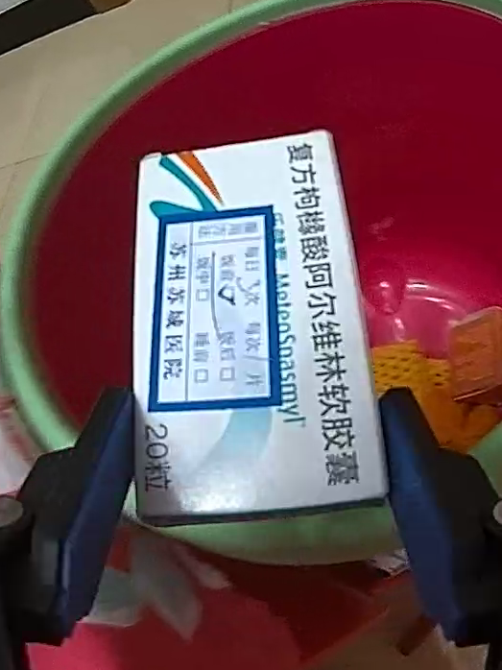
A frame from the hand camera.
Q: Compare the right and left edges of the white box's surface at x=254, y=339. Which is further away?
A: left
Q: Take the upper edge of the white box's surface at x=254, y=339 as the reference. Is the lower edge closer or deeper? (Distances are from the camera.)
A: closer
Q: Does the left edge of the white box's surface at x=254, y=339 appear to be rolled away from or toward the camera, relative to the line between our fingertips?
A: away
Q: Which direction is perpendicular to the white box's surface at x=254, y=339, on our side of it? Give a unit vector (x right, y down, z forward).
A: (-0.14, -0.39, -0.91)
